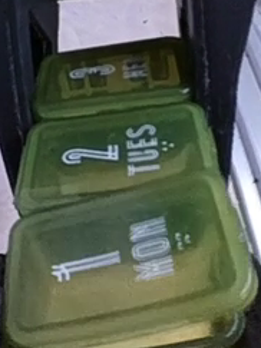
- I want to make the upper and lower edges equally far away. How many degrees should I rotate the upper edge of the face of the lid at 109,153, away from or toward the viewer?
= turn it toward the viewer by 43 degrees
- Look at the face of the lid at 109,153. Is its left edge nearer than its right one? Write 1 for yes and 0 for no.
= 0
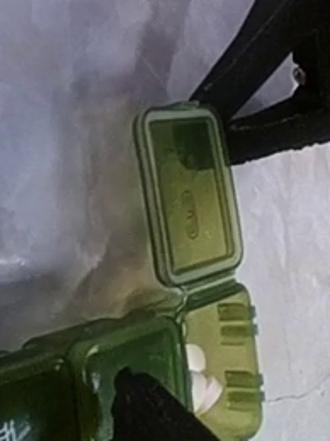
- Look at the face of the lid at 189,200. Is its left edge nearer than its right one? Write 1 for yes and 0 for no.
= 1
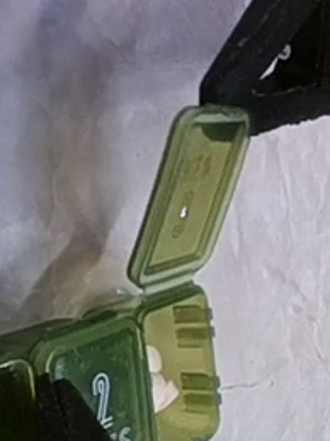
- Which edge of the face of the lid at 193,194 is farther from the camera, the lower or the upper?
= lower
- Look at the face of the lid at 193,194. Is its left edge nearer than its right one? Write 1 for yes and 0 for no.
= 1
